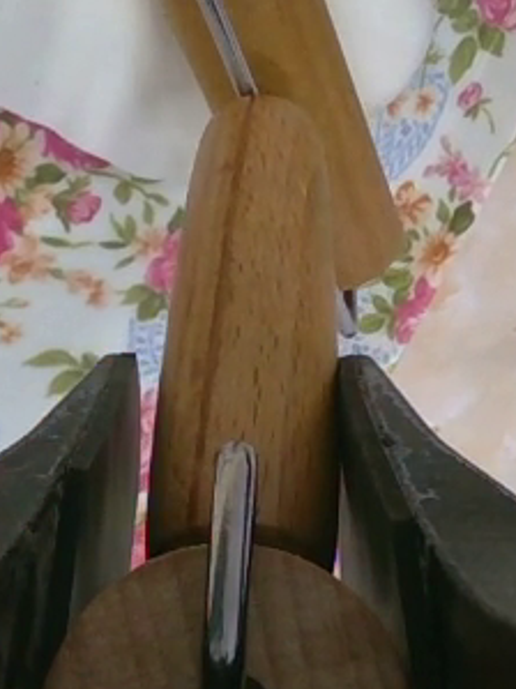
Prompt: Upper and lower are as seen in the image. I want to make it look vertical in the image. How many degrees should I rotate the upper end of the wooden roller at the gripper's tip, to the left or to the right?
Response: Turn it 1 deg left

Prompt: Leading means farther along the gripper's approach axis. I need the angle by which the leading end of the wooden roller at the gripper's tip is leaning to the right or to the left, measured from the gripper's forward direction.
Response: 1 deg right

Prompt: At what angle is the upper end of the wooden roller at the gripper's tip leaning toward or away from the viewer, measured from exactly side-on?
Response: 43 deg away

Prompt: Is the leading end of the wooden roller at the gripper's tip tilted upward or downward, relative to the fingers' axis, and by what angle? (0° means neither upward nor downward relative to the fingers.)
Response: 5 deg down

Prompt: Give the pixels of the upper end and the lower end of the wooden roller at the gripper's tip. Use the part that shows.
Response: (257,97) and (249,566)

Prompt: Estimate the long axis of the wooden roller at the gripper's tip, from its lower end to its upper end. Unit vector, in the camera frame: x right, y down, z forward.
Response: [0.01, -0.77, 0.64]

